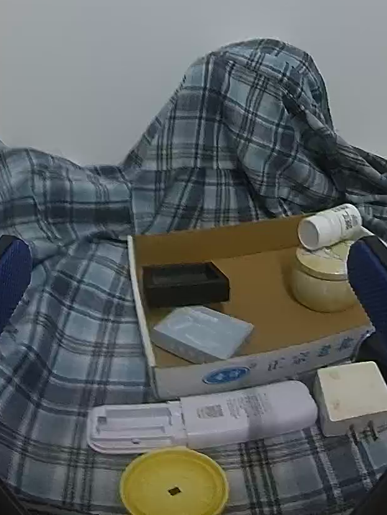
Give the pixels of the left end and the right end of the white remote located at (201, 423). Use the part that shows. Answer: (85, 432) and (314, 396)
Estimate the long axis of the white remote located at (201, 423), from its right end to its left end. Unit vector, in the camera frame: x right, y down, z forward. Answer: (-0.99, 0.13, -0.11)
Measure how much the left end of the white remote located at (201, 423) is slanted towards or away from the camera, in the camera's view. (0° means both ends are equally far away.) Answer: 4 deg towards
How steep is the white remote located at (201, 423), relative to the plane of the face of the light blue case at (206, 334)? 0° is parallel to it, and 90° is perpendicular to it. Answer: 5 deg
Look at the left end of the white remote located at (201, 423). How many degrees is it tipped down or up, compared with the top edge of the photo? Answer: 9 deg down
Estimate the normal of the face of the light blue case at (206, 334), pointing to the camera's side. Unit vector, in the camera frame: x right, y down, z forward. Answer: (0.03, -0.83, -0.55)
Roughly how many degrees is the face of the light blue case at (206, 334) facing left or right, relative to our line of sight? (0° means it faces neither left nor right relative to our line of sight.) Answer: 4 deg right
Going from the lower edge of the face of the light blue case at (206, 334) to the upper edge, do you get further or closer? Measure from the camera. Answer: Further
